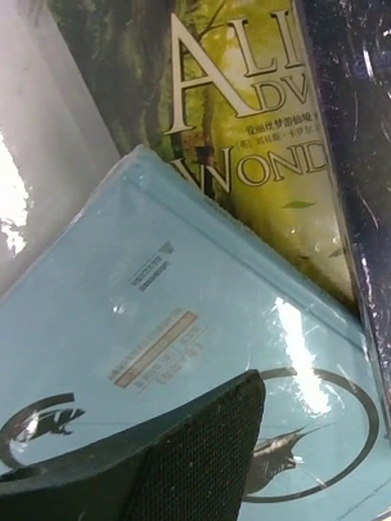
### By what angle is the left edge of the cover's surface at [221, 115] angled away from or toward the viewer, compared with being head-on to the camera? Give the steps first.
Normal (right, down, forward): x=-0.14, y=0.39, z=-0.91
Result: away by 6°

